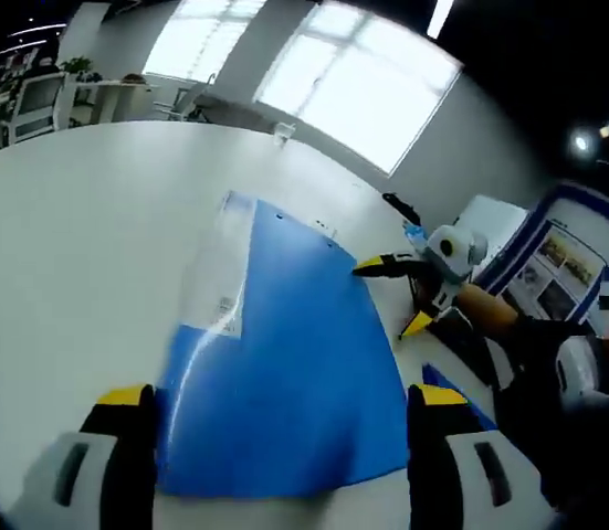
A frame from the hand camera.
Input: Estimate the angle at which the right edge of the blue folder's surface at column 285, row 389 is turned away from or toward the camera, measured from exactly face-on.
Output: away from the camera by 30 degrees
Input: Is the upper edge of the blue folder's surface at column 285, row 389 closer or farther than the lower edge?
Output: farther
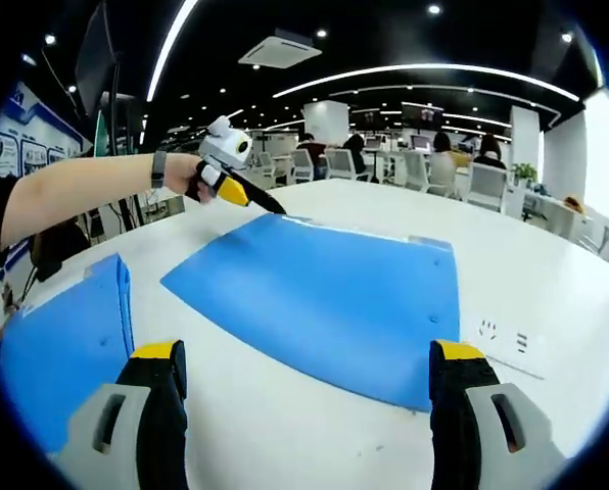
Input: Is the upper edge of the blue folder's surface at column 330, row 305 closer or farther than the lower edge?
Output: farther
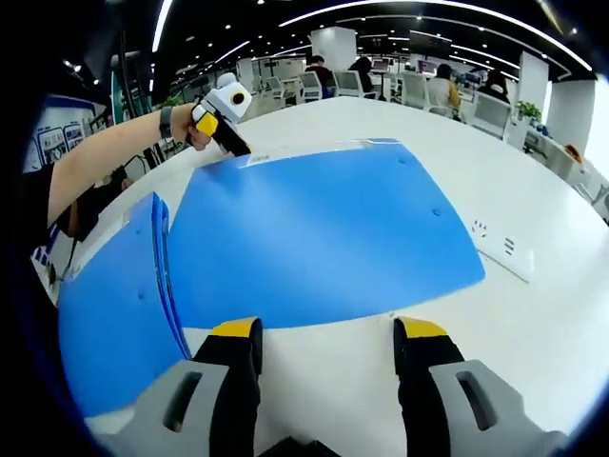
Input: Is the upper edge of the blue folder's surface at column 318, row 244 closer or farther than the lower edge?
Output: farther
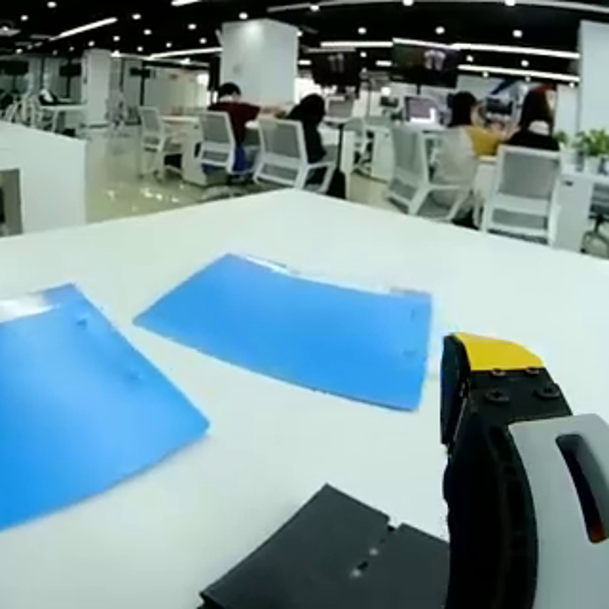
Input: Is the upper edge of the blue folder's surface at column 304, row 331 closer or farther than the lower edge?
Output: farther
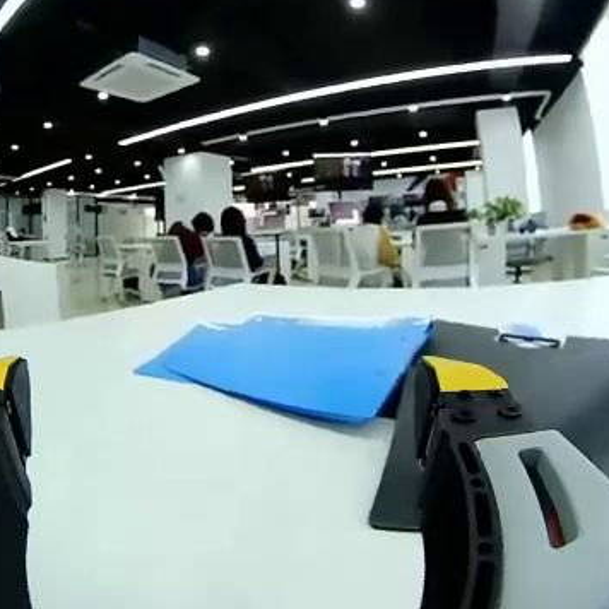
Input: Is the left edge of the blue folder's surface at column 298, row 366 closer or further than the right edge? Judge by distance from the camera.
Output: further
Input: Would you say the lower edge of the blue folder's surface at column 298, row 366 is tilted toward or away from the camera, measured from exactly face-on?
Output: toward the camera
